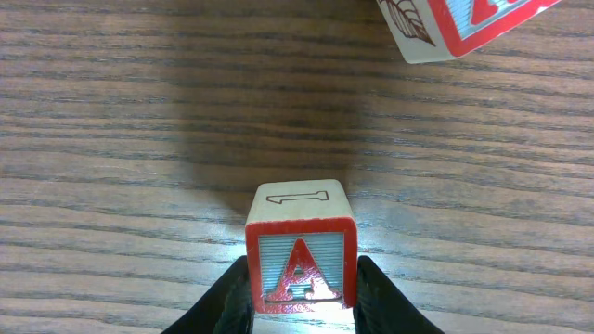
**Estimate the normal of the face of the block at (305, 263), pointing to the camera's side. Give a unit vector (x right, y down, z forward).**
(0.01, 0.21, -0.98)

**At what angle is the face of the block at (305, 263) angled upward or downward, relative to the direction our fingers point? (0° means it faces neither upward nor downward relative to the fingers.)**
Up by 14 degrees

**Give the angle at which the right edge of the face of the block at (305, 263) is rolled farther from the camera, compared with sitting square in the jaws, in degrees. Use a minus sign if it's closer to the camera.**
1

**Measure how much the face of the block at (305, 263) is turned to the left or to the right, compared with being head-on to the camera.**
Right by 3 degrees

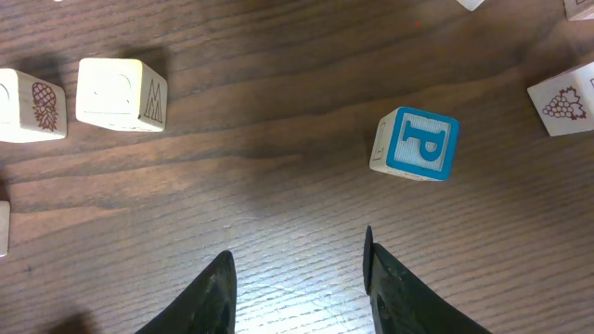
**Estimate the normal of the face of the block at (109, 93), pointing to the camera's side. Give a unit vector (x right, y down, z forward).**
(0.03, -0.02, -1.00)

